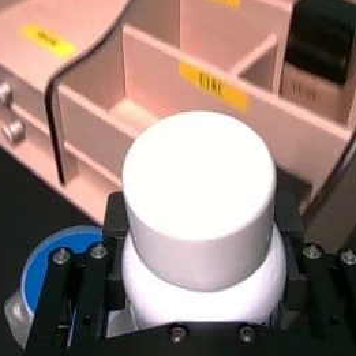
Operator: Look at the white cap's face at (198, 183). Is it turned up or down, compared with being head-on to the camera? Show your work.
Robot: Normal (right, down, forward): x=-0.08, y=-0.61, z=-0.78
Result: up
